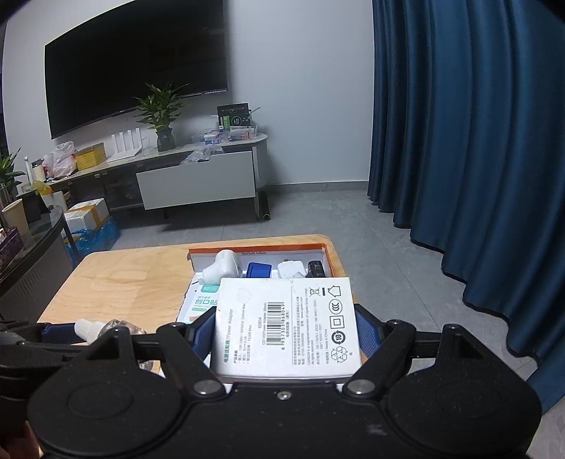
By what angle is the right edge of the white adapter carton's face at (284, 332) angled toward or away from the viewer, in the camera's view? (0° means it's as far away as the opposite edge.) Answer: 0°
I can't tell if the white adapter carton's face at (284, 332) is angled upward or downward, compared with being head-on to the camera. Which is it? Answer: upward
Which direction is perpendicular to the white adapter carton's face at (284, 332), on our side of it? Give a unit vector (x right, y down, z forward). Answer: [-0.01, -0.69, -0.72]
